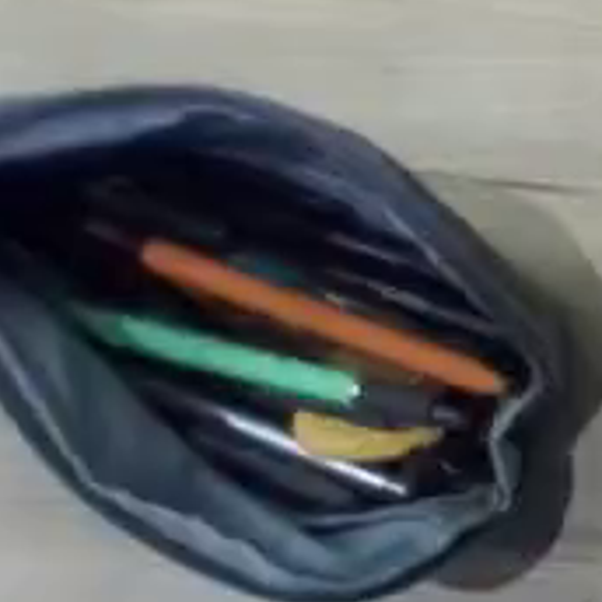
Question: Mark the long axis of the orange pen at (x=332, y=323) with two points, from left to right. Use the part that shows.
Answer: (x=133, y=249) and (x=506, y=388)

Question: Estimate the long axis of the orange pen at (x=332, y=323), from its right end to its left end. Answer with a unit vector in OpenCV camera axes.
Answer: x=-0.80, y=-0.30, z=0.52

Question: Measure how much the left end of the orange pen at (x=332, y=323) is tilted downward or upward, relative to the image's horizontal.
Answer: 20° up

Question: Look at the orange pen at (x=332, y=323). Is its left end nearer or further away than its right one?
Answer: Further away

